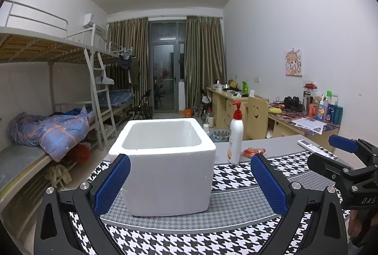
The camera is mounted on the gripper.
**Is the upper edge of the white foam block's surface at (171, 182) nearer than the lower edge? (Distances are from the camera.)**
yep

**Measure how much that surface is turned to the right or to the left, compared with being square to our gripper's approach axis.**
10 degrees to the right

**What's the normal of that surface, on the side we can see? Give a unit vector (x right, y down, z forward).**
(0.17, 0.33, -0.93)

